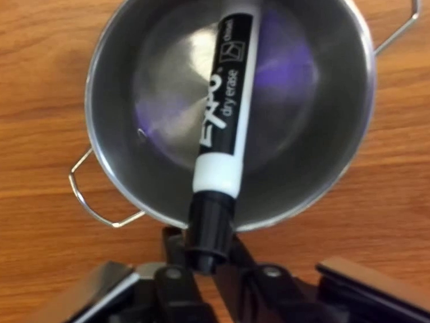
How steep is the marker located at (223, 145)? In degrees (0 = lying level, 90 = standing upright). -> 33 degrees.
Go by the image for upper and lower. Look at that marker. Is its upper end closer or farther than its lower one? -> Farther.
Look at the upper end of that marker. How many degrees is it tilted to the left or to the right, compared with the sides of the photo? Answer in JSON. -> {"direction": "right", "degrees": 8}
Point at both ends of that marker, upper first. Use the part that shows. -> (243, 3) and (205, 273)
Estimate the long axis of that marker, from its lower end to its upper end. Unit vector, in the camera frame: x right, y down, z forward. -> [0.12, -0.94, 0.33]
